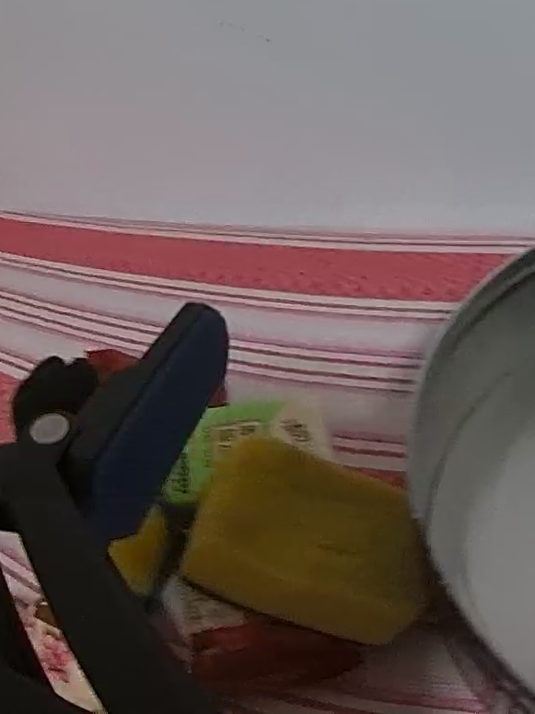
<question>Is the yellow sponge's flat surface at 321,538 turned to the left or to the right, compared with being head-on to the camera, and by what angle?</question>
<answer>To the right by 8 deg</answer>
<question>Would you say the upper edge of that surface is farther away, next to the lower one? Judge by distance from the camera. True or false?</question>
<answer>True</answer>
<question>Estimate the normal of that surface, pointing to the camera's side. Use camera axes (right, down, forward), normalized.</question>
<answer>(0.08, -0.50, -0.86)</answer>
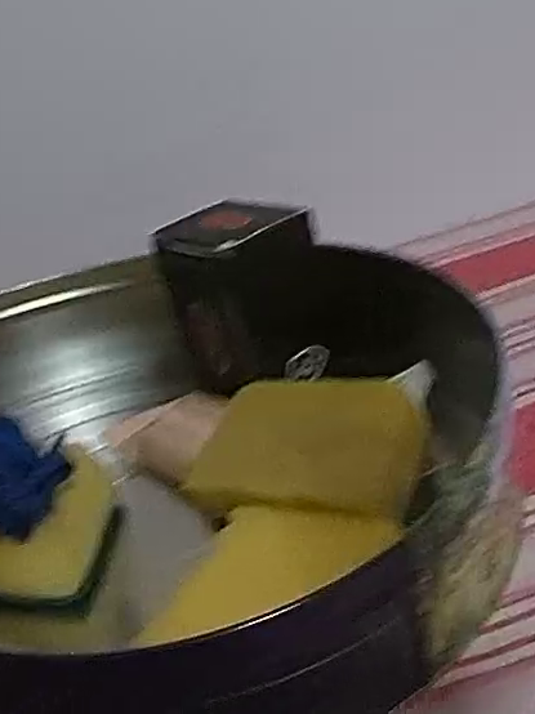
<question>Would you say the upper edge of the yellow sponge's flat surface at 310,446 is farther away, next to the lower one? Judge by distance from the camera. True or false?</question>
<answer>True</answer>
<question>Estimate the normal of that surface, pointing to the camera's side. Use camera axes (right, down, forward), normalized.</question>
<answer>(-0.32, -0.70, -0.63)</answer>
